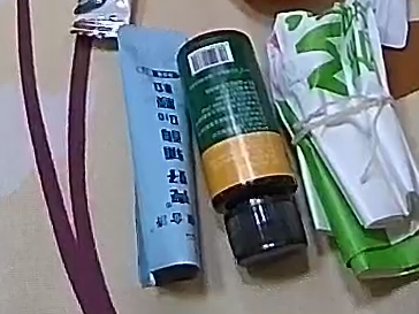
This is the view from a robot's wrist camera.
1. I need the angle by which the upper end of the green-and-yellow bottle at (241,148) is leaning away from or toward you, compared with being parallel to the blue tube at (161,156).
12 degrees toward
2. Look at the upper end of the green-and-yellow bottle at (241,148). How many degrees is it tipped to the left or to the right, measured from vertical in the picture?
18 degrees left
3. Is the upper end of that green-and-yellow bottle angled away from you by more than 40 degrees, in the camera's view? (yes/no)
no
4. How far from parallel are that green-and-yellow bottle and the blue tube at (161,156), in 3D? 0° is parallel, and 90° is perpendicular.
14 degrees
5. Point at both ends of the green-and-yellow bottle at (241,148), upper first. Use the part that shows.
(204,32) and (278,262)
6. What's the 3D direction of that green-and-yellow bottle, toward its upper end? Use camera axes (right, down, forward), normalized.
(-0.26, -0.92, 0.30)
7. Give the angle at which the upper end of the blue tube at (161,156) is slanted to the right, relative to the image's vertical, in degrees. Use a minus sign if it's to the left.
-6
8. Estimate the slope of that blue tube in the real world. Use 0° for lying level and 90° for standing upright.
6 degrees
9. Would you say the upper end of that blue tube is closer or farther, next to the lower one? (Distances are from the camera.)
farther
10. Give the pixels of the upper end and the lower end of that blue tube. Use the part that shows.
(146,24) and (176,286)
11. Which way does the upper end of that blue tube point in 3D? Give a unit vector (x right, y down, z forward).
(-0.14, -0.86, 0.50)
